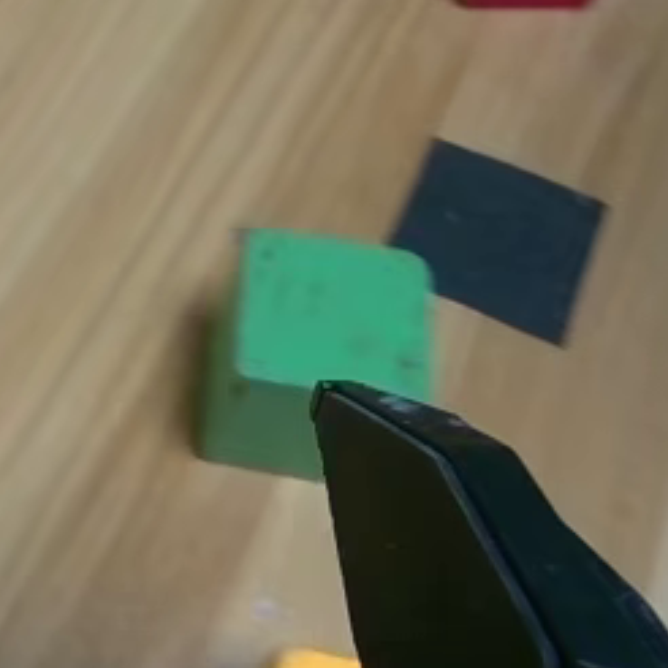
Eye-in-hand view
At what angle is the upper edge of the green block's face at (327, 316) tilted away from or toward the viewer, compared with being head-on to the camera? away by 34 degrees
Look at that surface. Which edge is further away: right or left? right
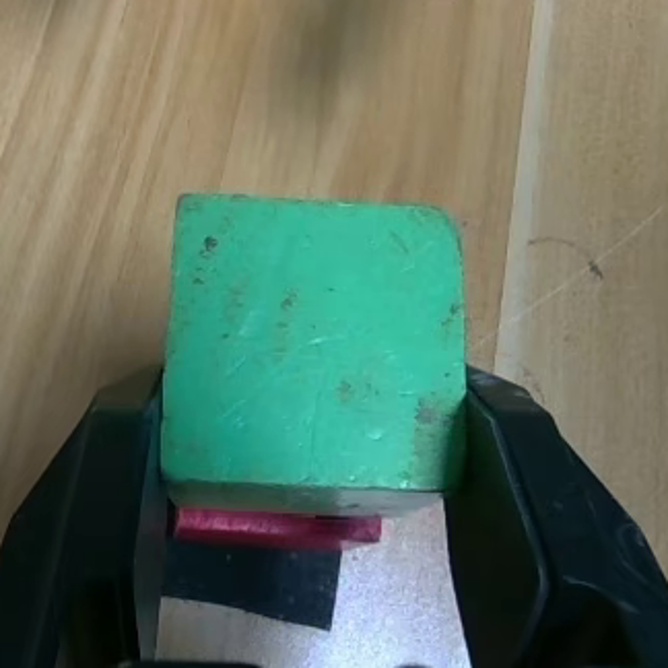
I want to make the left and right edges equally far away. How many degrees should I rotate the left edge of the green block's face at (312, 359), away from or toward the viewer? turn it away from the viewer by 6 degrees
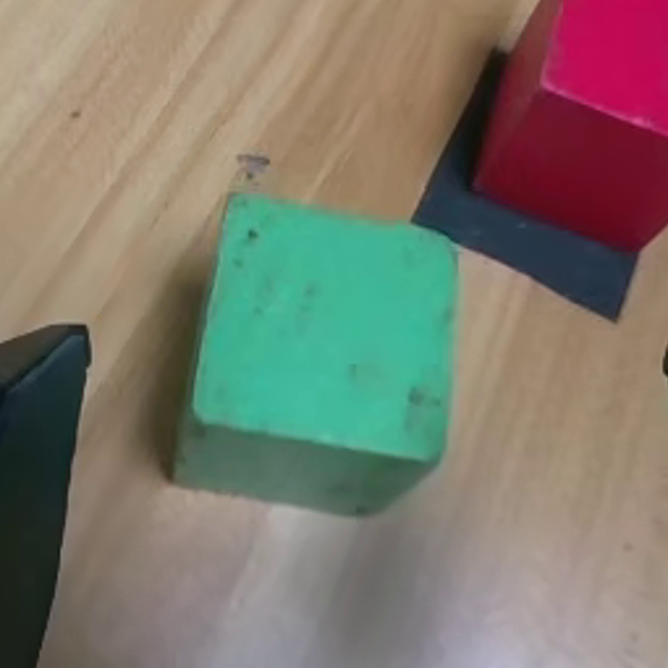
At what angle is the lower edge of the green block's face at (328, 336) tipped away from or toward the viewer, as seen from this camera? toward by 22 degrees
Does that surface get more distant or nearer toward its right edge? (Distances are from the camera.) more distant
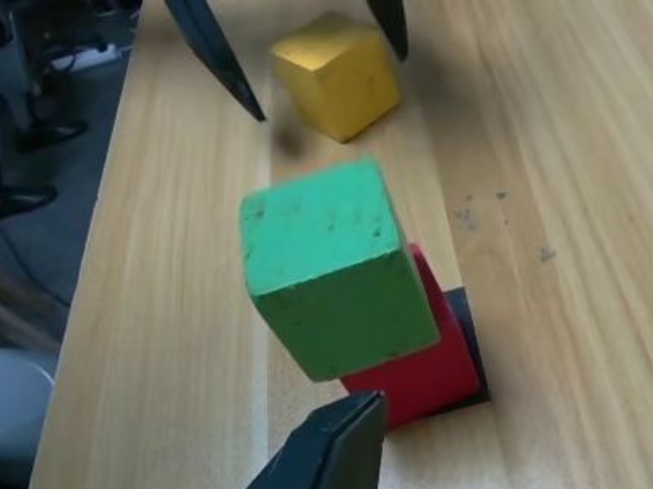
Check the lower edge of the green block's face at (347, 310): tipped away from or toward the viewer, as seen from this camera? away
